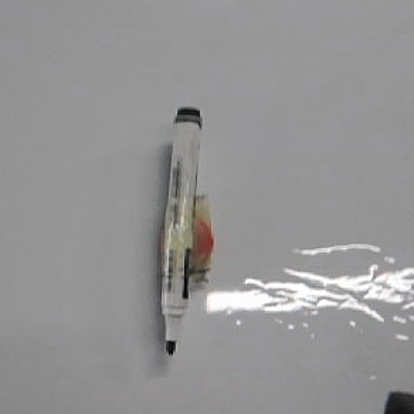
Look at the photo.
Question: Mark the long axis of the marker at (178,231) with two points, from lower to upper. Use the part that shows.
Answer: (169,353) and (188,107)

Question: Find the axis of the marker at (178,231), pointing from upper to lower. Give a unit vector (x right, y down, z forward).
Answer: [-0.07, 0.97, -0.22]

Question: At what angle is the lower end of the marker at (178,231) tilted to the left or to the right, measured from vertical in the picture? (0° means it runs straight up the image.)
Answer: left by 5 deg

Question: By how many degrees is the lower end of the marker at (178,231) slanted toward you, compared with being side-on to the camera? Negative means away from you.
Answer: 11

